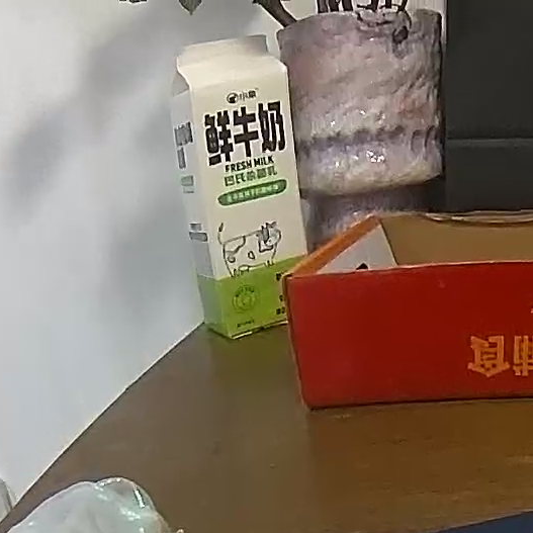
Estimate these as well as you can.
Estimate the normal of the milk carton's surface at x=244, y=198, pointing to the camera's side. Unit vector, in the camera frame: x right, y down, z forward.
[0.31, 0.08, -0.95]
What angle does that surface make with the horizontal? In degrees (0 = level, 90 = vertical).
89°
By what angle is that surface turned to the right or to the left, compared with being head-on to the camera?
To the right by 16°
